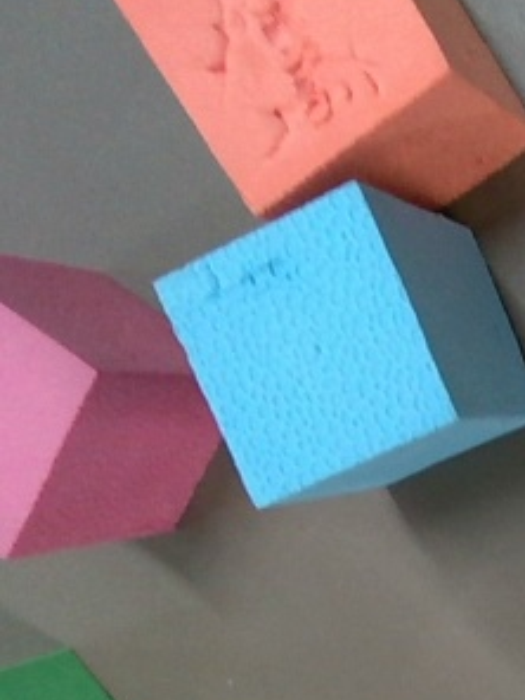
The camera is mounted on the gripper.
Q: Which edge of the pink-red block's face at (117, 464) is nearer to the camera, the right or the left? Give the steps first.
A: Normal (right, down, forward): [0.68, 0.52, -0.51]
Result: Left.
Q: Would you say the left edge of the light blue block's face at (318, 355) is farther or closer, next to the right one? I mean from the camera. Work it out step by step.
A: Normal (right, down, forward): [-0.57, -0.03, -0.82]
Result: Farther.
